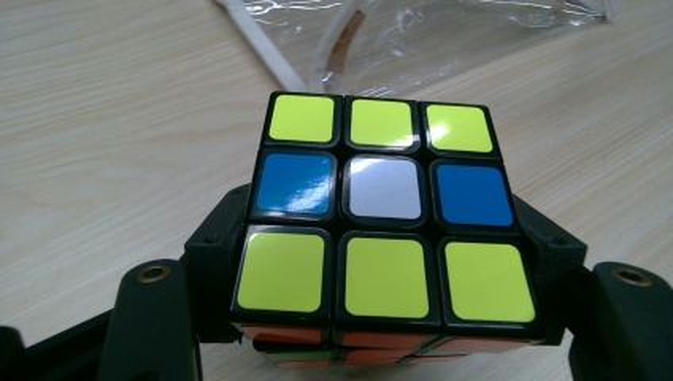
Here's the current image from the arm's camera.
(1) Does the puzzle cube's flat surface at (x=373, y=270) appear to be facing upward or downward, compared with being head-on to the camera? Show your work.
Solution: Normal (right, down, forward): (0.06, -0.49, -0.87)
Result: Upward.
